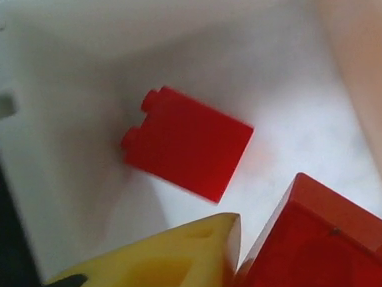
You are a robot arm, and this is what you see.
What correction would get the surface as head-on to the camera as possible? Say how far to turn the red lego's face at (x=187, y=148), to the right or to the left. Turn it right by 10 deg
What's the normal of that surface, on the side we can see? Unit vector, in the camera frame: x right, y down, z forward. [-0.17, 0.06, -0.98]
